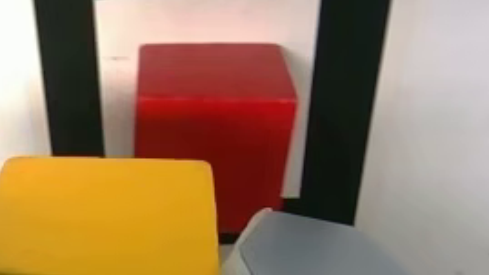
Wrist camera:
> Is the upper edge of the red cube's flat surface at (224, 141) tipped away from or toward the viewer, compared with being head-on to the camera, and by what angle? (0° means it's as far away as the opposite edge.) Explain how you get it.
Normal (right, down, forward): (0.11, 0.44, -0.89)
Result: Toward by 26°.
